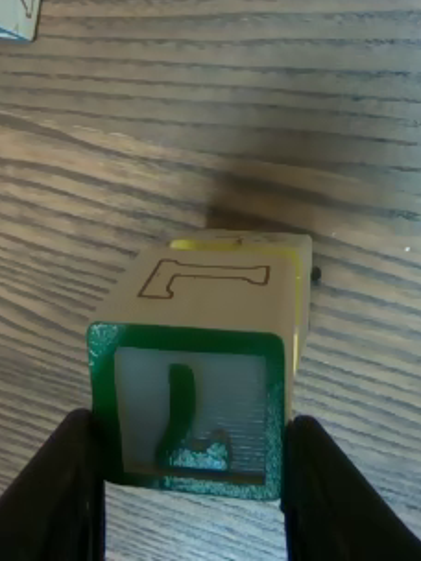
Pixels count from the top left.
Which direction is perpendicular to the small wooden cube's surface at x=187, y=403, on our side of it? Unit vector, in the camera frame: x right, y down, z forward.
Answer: [-0.11, 0.22, -0.97]
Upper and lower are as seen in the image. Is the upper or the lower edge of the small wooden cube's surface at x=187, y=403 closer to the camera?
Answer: upper
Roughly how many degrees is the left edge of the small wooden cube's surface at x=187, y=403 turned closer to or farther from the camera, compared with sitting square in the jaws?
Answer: farther by 6 deg
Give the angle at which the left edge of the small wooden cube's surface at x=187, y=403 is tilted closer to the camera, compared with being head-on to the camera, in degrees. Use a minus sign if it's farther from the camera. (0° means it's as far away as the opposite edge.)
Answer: -9
